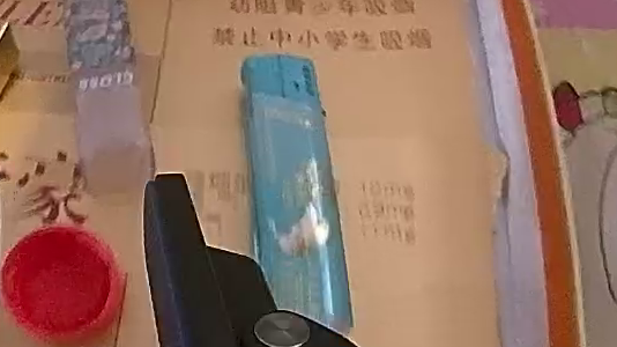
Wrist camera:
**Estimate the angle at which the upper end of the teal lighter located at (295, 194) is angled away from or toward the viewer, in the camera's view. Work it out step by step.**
Ends: upper (272, 51); lower (313, 336)
Axis, lower to upper (right, down, forward): [-0.16, -0.91, 0.38]
Result: 22° away

